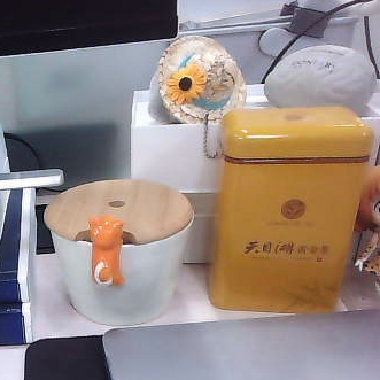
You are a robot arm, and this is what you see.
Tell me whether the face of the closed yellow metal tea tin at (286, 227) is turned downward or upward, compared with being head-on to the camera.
downward
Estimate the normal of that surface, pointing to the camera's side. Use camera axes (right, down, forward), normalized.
x=0.02, y=0.37, z=-0.93
